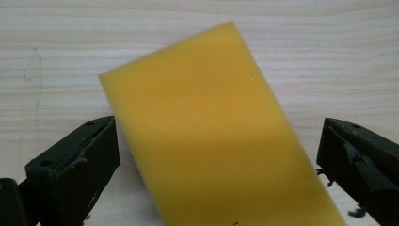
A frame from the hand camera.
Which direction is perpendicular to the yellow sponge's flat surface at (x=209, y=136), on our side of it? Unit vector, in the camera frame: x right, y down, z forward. x=0.01, y=-0.15, z=-0.99
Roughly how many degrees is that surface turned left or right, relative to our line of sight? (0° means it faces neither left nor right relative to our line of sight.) Right by 3 degrees
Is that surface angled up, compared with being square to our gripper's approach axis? Yes
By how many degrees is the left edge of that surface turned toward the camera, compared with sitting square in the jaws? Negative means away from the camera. 1
